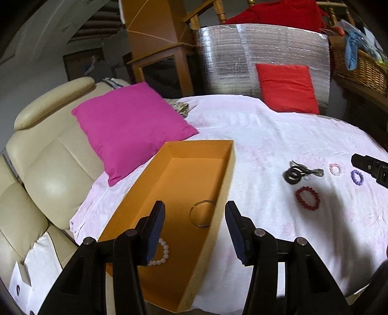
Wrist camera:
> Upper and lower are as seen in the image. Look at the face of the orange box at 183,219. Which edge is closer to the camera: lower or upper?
lower
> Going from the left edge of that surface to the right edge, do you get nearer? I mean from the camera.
yes
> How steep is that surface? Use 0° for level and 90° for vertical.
3°
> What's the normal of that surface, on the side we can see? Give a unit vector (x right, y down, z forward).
(-0.24, -0.78, -0.58)
